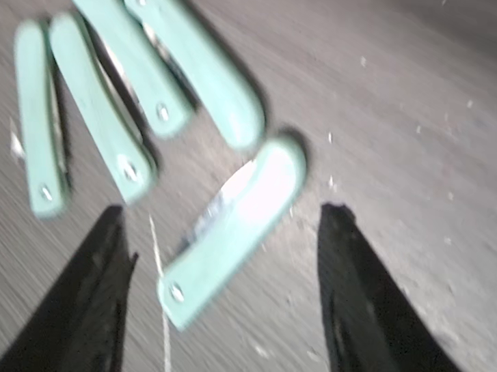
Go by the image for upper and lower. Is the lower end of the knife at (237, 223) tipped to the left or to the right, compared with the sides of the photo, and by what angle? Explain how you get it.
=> Ends: lower (165, 313); upper (299, 144)
Result: 38 degrees to the left
